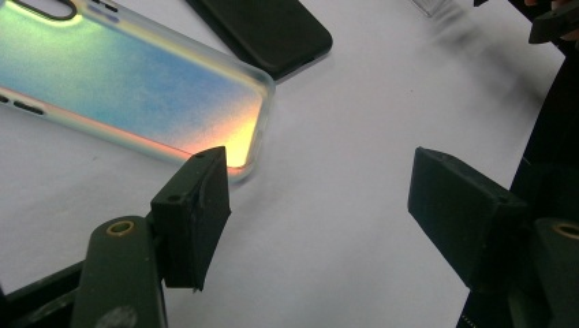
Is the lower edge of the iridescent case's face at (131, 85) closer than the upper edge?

yes

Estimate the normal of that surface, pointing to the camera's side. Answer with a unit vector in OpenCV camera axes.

x=0.38, y=-0.42, z=-0.82

